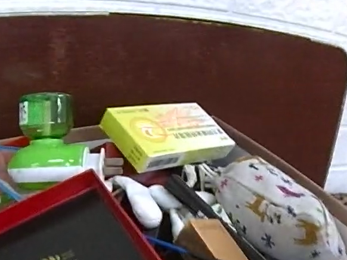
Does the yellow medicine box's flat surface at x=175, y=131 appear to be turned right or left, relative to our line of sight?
right

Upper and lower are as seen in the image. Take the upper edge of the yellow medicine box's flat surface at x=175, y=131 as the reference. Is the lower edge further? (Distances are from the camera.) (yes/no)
no

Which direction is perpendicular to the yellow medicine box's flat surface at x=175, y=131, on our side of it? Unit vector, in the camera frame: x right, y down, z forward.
[0.42, -0.76, -0.50]

